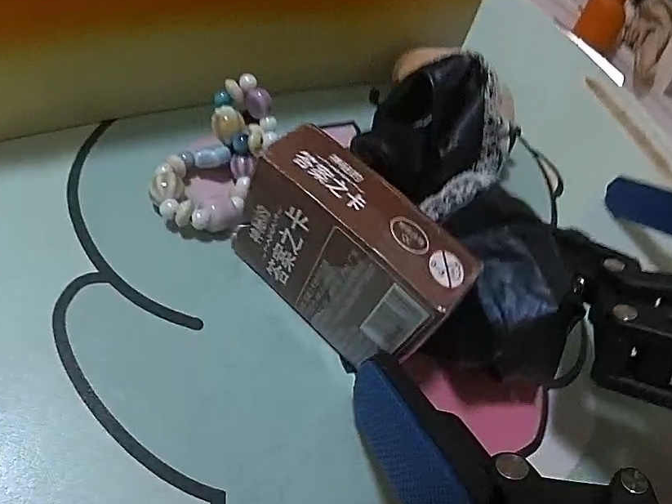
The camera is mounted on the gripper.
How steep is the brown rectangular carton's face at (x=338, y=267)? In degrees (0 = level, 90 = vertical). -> 90 degrees
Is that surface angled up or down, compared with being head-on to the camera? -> Down
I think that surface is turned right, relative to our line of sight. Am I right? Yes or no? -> No
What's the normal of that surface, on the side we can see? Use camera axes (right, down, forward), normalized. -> x=-0.60, y=0.51, z=-0.62
